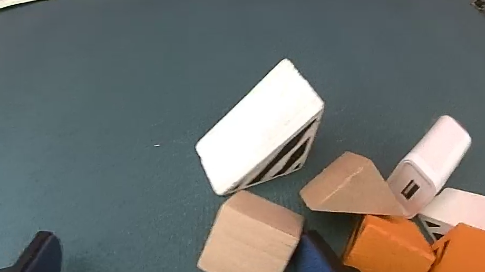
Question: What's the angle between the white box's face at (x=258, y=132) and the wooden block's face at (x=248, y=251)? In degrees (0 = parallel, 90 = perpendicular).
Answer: 29°.

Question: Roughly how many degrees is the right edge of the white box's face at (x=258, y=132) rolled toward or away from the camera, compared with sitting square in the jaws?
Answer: 48° toward the camera.

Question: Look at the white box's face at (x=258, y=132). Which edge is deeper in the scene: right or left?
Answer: The left edge.

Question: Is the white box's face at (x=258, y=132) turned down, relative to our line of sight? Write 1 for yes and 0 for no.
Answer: 0

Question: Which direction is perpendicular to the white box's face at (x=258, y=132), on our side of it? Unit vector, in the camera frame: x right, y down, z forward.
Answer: x=-0.59, y=-0.25, z=-0.77

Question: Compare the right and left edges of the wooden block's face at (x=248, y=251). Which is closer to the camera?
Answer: The right edge.

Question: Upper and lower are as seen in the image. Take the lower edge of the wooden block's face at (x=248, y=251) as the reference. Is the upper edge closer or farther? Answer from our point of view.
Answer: Closer.

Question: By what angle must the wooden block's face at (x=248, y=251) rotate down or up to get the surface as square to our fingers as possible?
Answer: Turn it 6° down.

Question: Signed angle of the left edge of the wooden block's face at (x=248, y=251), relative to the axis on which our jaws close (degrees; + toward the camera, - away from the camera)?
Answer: -30

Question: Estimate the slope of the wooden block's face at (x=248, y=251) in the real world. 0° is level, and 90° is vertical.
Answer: 50°.

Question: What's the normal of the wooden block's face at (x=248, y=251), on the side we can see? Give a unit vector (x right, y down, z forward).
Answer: x=-0.31, y=0.12, z=-0.94

